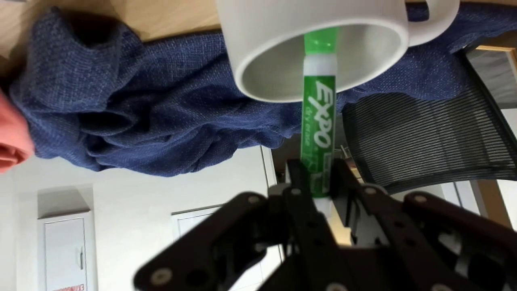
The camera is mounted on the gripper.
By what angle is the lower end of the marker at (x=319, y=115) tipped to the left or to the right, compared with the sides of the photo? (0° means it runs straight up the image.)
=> to the left by 1°
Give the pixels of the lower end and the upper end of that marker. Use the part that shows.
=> (x=318, y=198) and (x=321, y=28)
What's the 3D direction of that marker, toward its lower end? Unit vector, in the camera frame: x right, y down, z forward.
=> [0.01, 0.99, 0.13]
